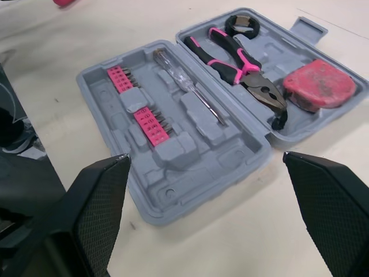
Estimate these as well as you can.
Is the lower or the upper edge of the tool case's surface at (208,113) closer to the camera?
The lower edge.
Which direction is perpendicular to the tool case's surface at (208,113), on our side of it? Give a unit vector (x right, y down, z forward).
[-0.09, -0.56, -0.82]
